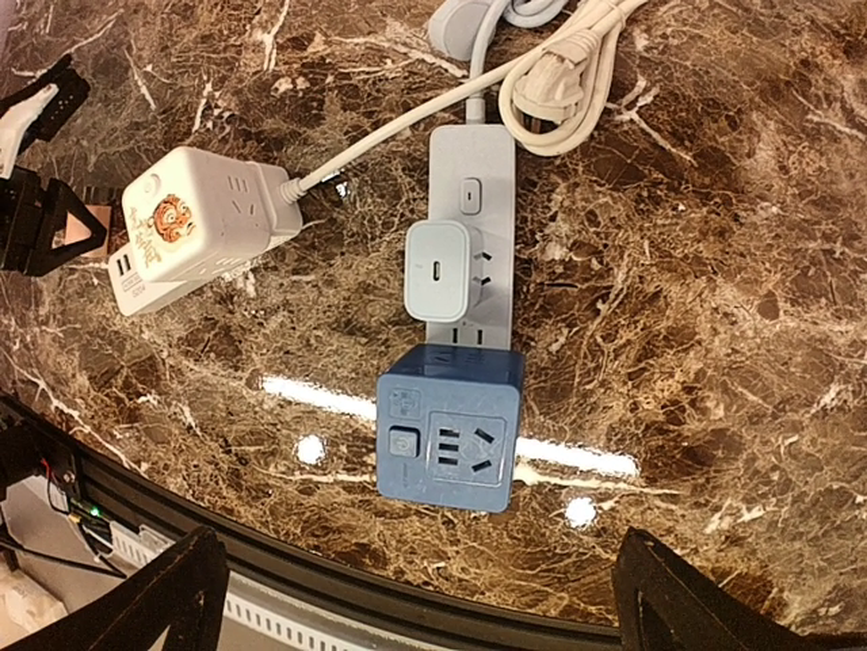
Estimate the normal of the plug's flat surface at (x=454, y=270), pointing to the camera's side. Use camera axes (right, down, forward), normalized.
x=-0.25, y=0.13, z=-0.96
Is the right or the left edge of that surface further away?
the left edge
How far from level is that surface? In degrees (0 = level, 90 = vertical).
2°
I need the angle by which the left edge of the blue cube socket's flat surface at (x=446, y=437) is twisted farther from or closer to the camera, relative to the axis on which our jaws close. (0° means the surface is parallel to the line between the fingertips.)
farther from the camera by 13°
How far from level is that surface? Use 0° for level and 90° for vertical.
1°
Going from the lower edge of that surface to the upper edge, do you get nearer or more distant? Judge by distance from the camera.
nearer
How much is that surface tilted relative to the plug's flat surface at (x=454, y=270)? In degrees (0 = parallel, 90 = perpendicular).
3°
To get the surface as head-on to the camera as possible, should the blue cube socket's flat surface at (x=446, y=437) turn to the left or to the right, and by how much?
turn it to the right by 11°
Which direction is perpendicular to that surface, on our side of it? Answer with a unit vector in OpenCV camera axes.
x=-0.21, y=0.15, z=-0.97
